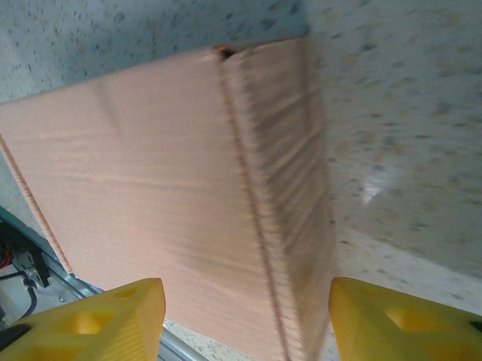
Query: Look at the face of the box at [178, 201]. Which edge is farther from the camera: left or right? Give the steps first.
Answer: Normal (right, down, forward): (-0.52, 0.42, -0.75)
Result: left
